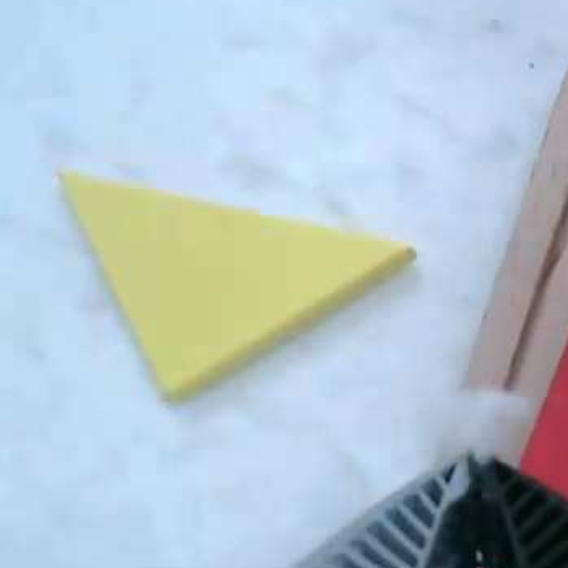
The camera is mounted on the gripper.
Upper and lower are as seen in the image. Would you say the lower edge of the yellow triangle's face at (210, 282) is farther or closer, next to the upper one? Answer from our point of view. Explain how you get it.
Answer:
Normal (right, down, forward): (-0.39, -0.26, -0.88)
Result: closer
